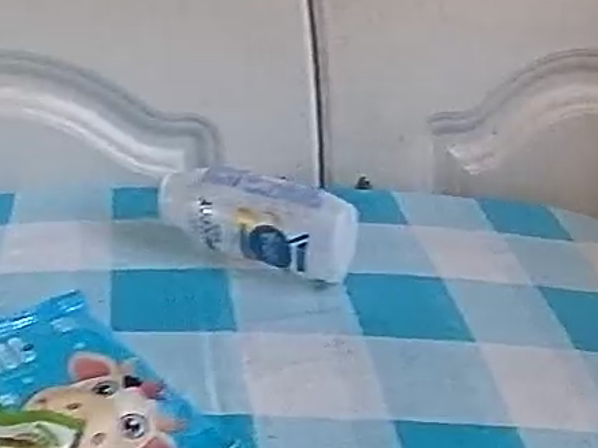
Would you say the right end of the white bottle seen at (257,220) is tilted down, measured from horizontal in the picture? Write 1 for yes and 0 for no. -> 1
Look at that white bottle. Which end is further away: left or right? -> the left end
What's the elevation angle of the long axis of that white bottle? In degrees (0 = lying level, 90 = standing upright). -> 2 deg
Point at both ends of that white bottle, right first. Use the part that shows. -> (354,252) and (160,193)
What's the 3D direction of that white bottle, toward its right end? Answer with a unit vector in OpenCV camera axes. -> [0.93, 0.24, -0.29]
